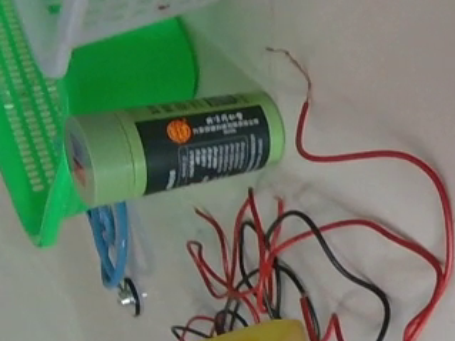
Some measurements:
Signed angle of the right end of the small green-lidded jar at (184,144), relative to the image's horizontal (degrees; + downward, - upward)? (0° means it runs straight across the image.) -12
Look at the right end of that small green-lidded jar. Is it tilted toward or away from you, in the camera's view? Away.
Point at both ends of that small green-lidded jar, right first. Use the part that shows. (282,124) and (70,168)
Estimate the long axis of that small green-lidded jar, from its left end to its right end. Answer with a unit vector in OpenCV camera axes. x=0.89, y=-0.23, z=0.39
